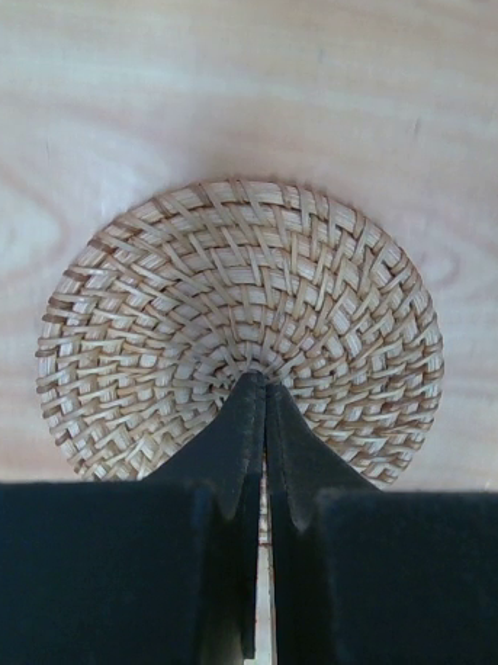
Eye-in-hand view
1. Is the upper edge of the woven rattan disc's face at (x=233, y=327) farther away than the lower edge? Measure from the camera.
no
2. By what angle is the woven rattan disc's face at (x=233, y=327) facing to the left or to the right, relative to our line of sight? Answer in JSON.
{"direction": "right", "degrees": 4}
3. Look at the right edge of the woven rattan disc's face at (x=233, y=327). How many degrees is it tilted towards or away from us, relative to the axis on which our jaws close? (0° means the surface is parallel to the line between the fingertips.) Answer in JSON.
{"direction": "away", "degrees": 8}
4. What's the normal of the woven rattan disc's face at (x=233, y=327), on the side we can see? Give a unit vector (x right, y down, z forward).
[0.10, 0.28, -0.96]
